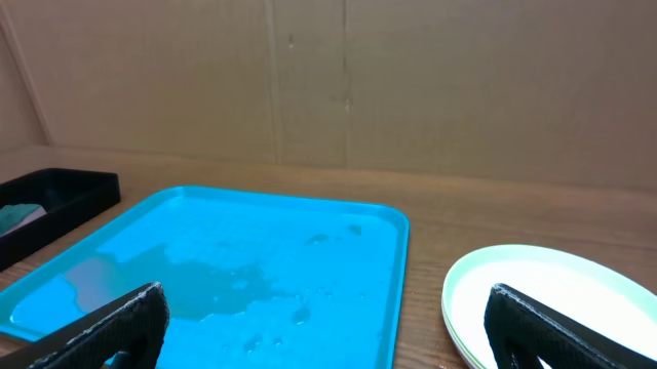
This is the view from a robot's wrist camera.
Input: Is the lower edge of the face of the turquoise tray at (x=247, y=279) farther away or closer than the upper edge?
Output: closer
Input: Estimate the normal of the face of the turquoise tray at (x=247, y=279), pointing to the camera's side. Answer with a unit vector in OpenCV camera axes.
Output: [-0.04, -0.90, -0.43]
